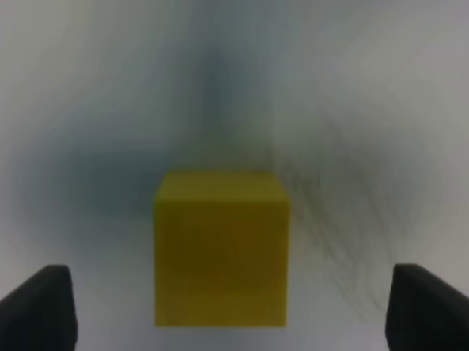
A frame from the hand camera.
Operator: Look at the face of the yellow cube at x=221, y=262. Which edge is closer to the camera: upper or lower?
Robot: upper
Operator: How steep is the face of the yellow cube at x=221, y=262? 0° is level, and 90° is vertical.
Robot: 2°
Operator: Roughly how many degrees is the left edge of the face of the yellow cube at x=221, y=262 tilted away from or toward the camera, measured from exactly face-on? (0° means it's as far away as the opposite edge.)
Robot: 1° toward
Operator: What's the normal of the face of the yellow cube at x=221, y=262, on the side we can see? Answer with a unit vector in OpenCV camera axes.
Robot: [0.04, 0.18, -0.98]
